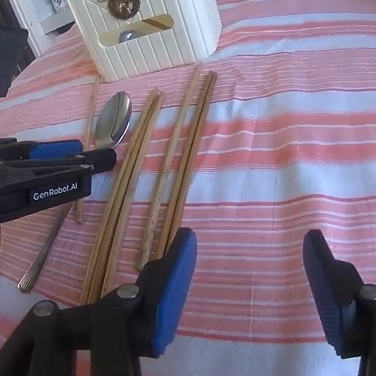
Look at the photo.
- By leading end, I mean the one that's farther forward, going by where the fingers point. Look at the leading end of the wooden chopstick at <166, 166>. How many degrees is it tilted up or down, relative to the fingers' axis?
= 33 degrees up
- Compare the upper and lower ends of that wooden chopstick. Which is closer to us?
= Lower
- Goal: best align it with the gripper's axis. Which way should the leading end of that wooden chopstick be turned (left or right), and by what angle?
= Turn it 3 degrees left
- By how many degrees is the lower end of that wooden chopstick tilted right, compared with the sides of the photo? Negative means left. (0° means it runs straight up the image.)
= -16
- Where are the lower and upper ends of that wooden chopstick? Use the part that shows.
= <140, 271> and <199, 64>
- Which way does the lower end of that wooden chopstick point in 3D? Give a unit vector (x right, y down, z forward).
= x=-0.17, y=0.81, z=-0.56
